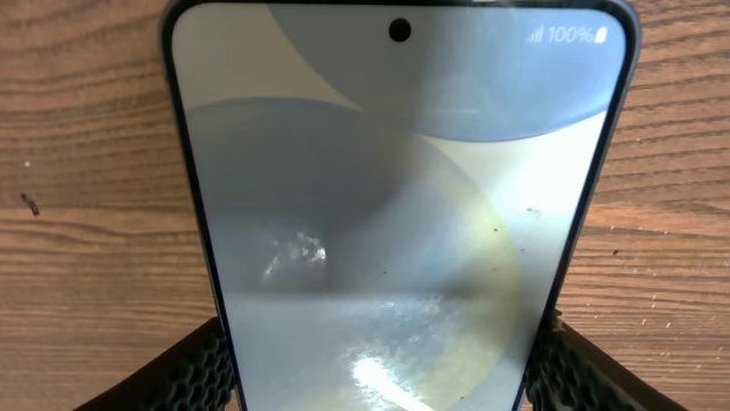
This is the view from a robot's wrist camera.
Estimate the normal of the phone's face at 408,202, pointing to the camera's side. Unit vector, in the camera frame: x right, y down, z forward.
x=-0.01, y=0.44, z=-0.90
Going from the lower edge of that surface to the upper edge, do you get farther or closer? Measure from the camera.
closer
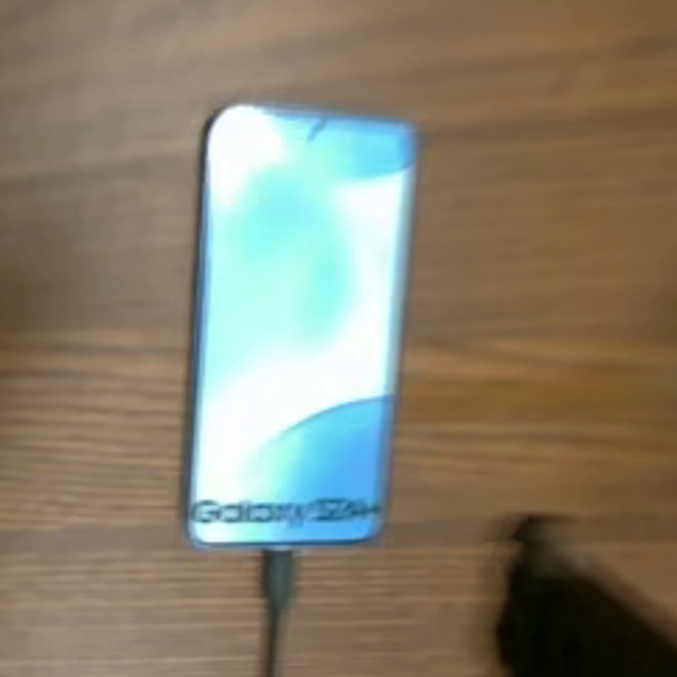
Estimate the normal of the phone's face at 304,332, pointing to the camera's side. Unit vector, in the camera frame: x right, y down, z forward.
x=0.33, y=0.19, z=-0.92
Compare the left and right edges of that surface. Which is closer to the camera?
the left edge
